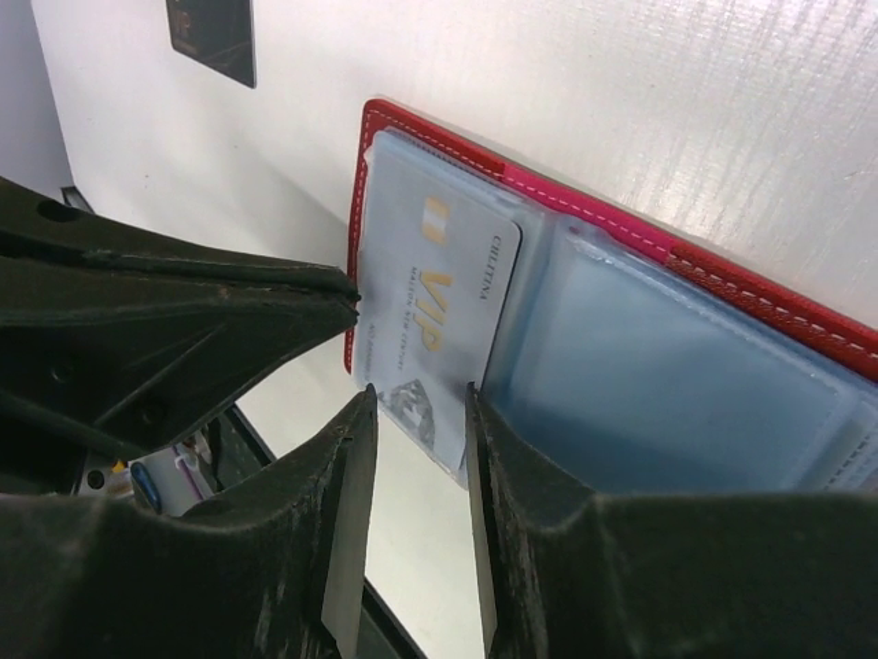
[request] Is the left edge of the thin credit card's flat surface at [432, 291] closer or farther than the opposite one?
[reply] farther
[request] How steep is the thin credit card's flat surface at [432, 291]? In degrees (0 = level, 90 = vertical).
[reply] 2 degrees
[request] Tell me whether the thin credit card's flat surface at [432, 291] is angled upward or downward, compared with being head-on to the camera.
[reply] downward
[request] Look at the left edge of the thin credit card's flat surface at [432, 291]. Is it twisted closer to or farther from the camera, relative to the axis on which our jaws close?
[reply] farther from the camera
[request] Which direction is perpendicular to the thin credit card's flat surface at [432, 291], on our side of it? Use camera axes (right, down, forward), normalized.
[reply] (-0.74, 0.27, -0.62)
